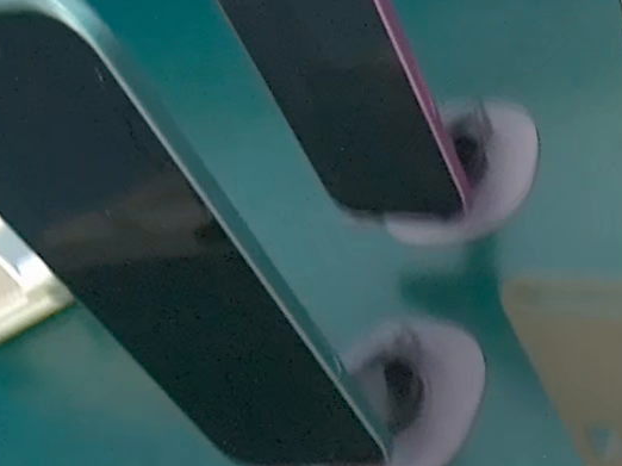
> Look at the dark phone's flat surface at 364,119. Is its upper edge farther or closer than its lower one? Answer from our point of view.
Closer.
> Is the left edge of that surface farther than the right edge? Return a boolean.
True
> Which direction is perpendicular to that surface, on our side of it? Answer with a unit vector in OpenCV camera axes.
[-0.52, 0.57, -0.64]
